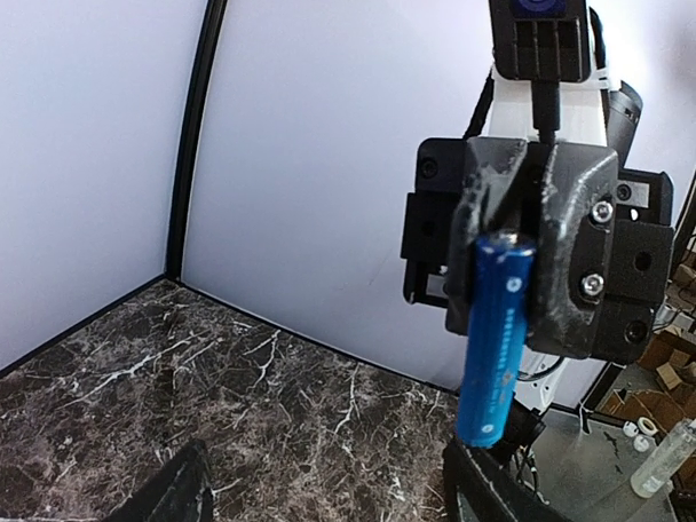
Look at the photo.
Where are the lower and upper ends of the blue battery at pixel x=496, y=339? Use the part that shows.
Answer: x=476, y=446 and x=507, y=231
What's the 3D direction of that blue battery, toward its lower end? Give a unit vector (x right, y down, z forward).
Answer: x=0.05, y=0.95, z=0.32
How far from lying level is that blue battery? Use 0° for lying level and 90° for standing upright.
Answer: 72°.
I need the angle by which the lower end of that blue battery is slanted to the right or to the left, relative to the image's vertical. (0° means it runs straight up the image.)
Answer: 8° to the left.
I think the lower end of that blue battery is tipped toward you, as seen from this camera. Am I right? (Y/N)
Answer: N
